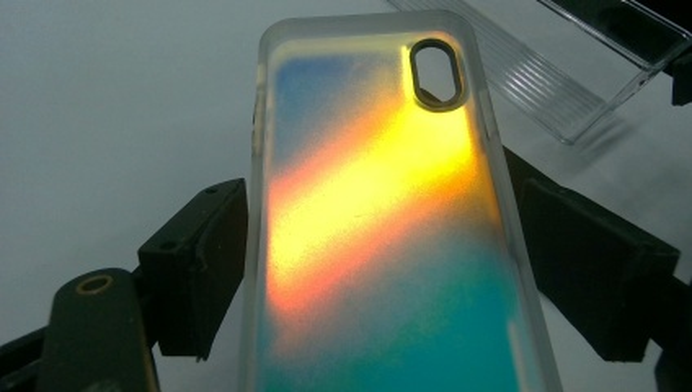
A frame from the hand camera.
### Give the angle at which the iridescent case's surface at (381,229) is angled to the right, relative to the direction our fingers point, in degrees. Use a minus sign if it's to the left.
-4

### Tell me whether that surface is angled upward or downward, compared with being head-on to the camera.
Up

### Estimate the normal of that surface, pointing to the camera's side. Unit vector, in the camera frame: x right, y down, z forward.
[-0.05, -0.37, -0.93]

